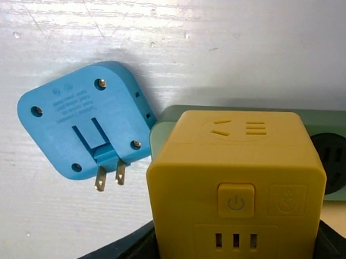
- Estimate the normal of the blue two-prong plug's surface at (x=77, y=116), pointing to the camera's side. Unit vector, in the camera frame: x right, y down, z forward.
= x=-0.21, y=0.33, z=-0.92
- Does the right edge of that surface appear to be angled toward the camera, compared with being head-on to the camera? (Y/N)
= Y
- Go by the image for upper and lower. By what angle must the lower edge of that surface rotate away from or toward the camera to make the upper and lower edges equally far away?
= turn it 20 degrees toward the camera
